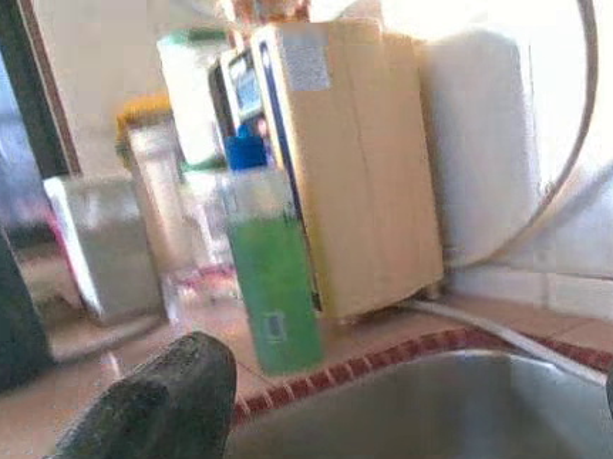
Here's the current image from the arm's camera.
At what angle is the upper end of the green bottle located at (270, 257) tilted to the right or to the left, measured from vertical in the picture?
12° to the left.
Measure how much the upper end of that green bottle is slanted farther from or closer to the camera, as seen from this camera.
6° closer to the camera.
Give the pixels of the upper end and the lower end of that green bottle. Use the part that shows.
(244, 134) and (294, 371)
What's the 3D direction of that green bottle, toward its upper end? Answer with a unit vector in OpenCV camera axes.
x=-0.18, y=-0.98, z=-0.06
